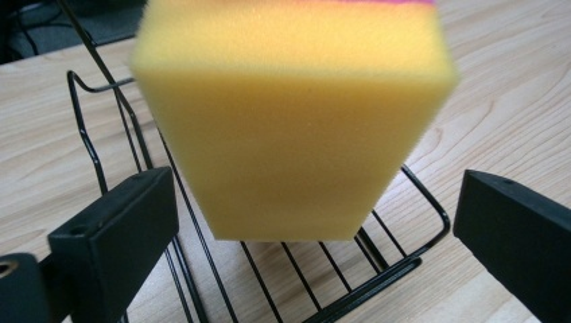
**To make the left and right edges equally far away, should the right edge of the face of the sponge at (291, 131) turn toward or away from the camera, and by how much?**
0 degrees

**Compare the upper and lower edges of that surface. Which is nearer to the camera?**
upper

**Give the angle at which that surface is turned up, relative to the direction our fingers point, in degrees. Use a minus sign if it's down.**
-40

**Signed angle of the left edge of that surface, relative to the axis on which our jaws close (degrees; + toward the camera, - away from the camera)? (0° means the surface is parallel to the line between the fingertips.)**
0

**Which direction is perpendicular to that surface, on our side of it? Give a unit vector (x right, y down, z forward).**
[-0.01, 0.84, -0.54]

